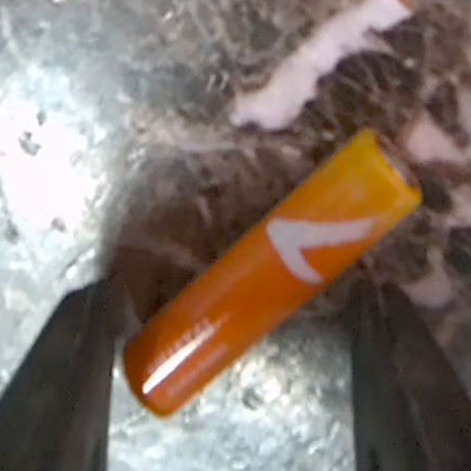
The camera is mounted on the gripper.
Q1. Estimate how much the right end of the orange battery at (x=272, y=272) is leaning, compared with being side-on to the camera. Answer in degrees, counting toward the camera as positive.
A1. 26

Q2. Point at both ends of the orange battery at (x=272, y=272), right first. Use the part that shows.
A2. (x=396, y=160) and (x=135, y=394)

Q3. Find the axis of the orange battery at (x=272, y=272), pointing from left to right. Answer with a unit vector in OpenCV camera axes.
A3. x=0.71, y=-0.56, z=-0.43

